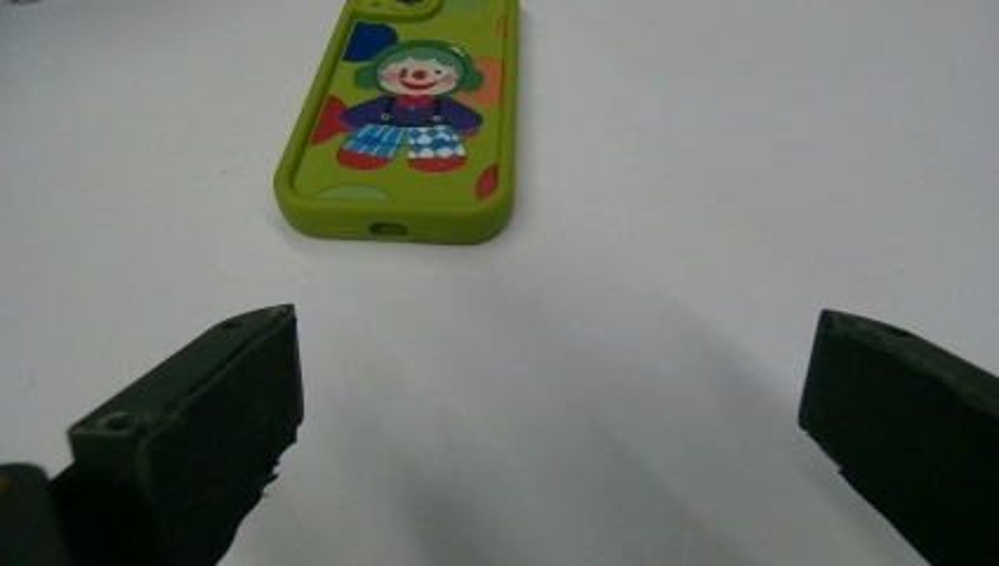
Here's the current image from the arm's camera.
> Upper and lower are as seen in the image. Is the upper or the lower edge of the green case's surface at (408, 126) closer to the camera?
Lower
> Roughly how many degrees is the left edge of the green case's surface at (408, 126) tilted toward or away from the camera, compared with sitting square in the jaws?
0°
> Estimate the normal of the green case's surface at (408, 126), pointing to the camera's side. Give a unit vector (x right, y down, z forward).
x=0.01, y=-0.57, z=-0.82
